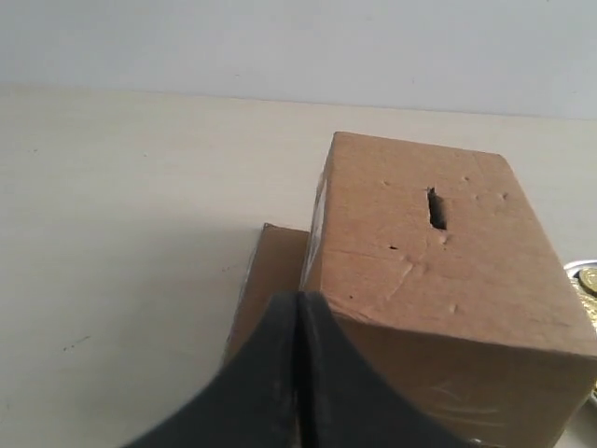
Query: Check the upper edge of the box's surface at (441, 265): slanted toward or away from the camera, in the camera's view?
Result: Away from the camera.
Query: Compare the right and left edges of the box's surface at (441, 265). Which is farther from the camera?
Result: The right edge.
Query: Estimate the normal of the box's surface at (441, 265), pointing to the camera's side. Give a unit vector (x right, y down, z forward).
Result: [0.10, -0.78, -0.62]
